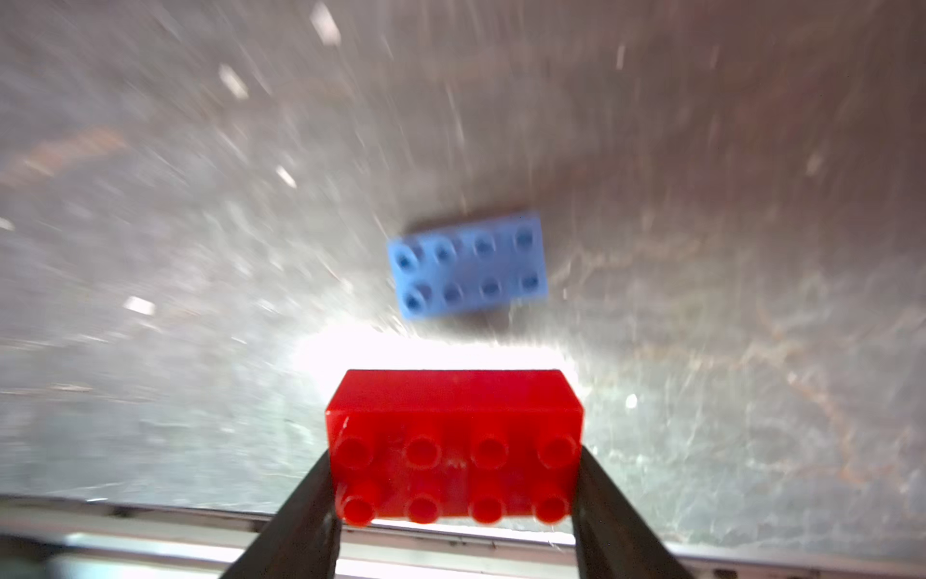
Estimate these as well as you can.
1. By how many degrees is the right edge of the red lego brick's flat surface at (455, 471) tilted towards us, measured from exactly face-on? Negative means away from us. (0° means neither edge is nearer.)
-1
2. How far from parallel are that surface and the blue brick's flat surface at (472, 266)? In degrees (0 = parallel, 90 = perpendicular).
6 degrees
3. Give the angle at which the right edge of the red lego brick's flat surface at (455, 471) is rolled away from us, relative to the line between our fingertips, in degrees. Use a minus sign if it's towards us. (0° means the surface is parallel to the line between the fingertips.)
2
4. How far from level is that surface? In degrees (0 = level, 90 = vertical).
4 degrees
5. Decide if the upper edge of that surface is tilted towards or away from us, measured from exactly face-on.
Towards
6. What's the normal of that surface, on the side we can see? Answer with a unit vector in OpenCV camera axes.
x=0.04, y=0.18, z=-0.98
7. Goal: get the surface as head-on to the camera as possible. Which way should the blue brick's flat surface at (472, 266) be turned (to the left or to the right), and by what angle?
Turn it right by 2 degrees
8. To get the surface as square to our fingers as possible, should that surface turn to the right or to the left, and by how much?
Turn it right by 4 degrees
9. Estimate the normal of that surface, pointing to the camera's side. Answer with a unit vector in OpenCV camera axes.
x=-0.06, y=0.15, z=-0.99
